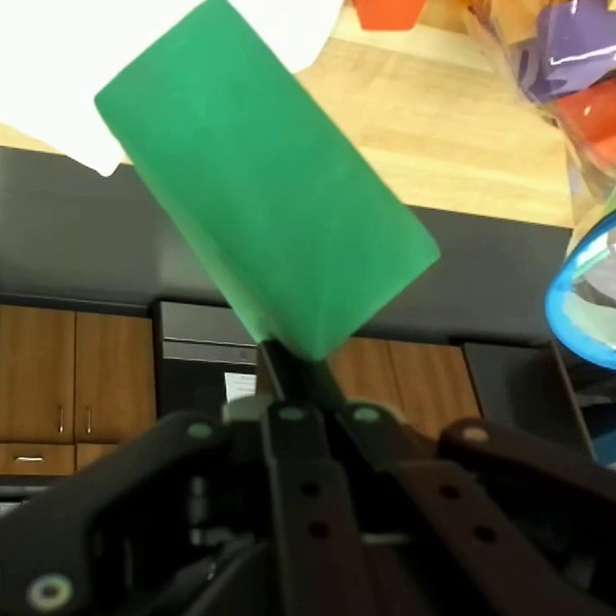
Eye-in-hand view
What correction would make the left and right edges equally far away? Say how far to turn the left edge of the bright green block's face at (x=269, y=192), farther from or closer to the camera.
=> turn it 4 degrees farther from the camera
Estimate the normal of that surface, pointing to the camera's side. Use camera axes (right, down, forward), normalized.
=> x=0.13, y=0.03, z=-0.99
